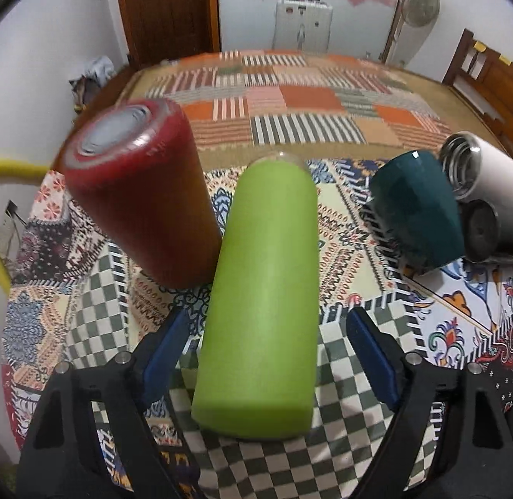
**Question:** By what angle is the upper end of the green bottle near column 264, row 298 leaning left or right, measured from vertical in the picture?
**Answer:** Right by 6 deg.

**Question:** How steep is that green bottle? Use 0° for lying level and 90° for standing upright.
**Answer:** 3 deg.

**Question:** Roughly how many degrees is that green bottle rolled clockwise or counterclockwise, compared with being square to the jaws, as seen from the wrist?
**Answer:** Clockwise by 8 deg.

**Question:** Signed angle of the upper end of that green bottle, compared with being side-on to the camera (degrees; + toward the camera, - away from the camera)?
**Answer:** -25

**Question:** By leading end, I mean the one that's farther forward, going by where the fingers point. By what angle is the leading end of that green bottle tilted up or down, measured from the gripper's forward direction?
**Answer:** Up by 45 deg.

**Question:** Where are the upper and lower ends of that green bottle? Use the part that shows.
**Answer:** column 279, row 153 and column 249, row 440

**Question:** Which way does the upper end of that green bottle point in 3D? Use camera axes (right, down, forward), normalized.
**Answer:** x=0.12, y=-0.87, z=0.47

